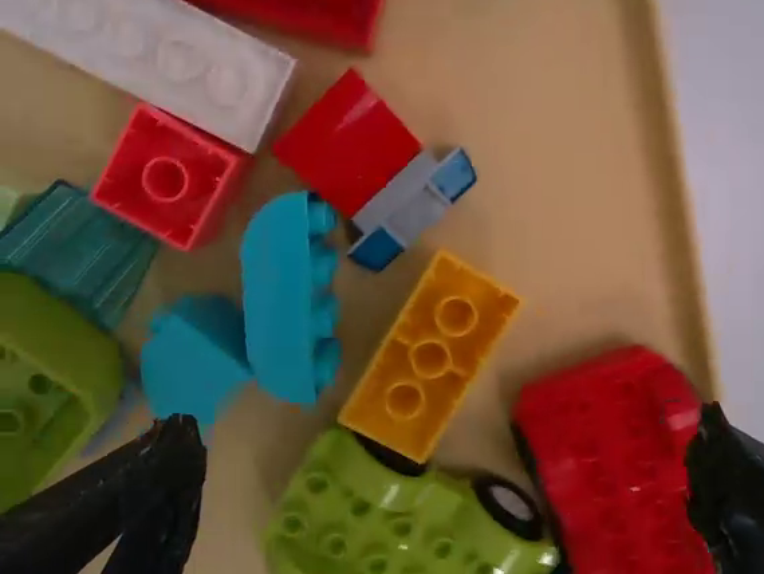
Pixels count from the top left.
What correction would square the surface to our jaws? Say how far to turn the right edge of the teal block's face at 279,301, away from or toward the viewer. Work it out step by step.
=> Normal (right, down, forward): [-0.06, 0.22, -0.97]
Line between the fingertips: [0.99, 0.00, -0.11]
Result: Turn it toward the viewer by 3°
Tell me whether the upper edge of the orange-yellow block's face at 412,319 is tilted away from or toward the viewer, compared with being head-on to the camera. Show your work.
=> Normal (right, down, forward): [-0.06, 0.23, -0.97]
Result: Toward
